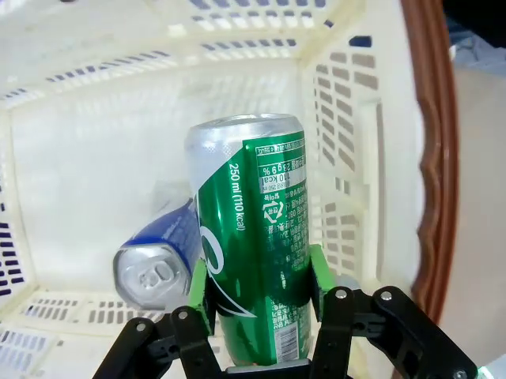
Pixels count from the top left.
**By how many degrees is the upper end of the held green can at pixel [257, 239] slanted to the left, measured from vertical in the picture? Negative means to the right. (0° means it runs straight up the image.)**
6

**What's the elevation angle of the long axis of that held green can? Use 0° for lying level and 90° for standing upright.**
3°

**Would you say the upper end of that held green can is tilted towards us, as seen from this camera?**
yes

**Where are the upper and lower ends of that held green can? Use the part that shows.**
[243, 114] and [271, 364]

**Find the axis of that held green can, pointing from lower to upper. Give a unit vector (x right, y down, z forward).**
[-0.11, -0.97, -0.22]

